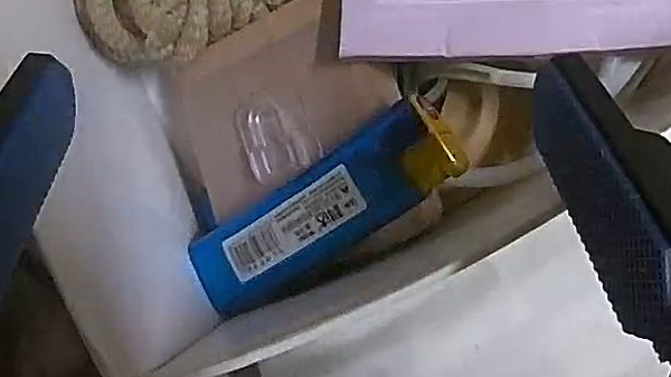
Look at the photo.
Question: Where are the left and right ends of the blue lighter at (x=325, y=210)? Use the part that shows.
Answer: (x=204, y=293) and (x=442, y=121)

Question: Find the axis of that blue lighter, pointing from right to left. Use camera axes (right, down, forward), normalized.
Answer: (-0.72, 0.56, 0.42)

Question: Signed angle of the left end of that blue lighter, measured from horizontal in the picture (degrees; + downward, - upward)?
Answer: 36

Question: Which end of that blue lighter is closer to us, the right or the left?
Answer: right

